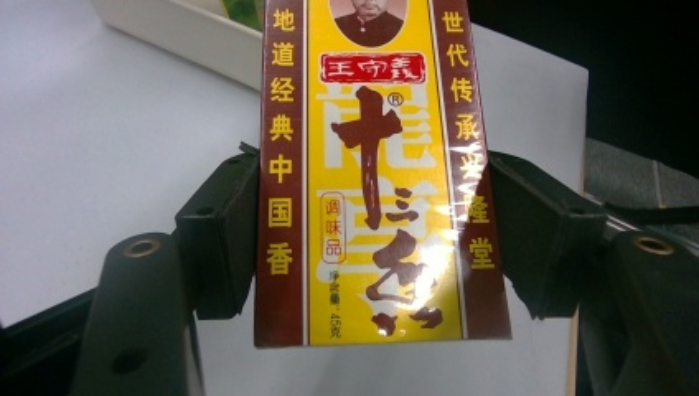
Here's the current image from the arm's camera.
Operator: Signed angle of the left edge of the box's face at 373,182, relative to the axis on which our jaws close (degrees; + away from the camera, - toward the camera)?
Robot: -3
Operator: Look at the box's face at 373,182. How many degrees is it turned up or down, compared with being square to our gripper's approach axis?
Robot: up by 32°
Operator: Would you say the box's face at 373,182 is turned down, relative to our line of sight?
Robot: no
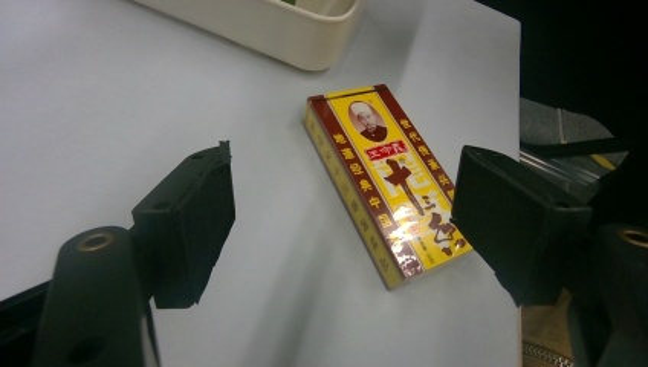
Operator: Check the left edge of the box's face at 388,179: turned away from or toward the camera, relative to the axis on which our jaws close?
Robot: toward
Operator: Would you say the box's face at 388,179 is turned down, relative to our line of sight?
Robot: no
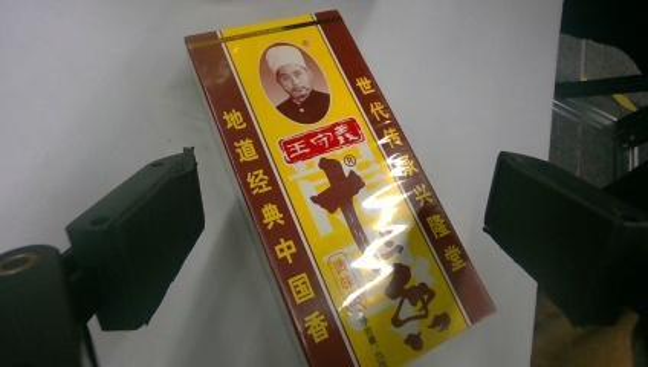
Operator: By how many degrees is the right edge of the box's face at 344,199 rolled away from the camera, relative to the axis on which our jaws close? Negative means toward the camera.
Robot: 12
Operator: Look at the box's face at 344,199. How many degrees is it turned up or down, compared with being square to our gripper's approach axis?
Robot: up by 38°
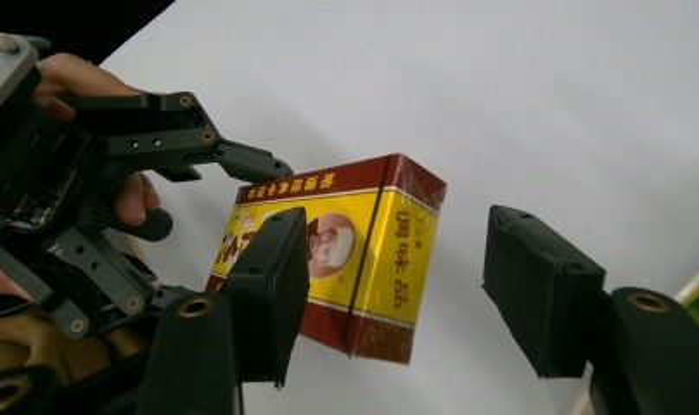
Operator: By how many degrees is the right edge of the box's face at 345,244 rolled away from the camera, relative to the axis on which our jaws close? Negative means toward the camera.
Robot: -44
